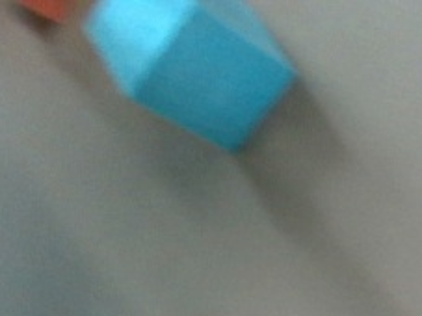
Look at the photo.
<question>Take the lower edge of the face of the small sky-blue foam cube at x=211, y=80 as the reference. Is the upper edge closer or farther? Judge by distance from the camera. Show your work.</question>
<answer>Normal (right, down, forward): (0.27, 0.55, -0.79)
Result: Closer.</answer>
